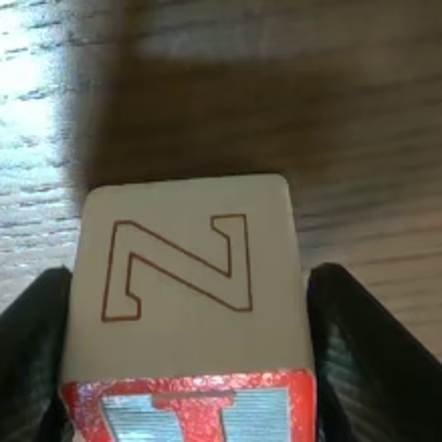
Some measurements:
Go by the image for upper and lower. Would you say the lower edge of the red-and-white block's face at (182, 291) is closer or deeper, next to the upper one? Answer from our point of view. Closer.
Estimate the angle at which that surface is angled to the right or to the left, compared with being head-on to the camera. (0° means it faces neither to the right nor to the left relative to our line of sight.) To the left by 6 deg.
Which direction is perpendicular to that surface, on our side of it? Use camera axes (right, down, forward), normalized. [-0.05, -0.50, -0.86]
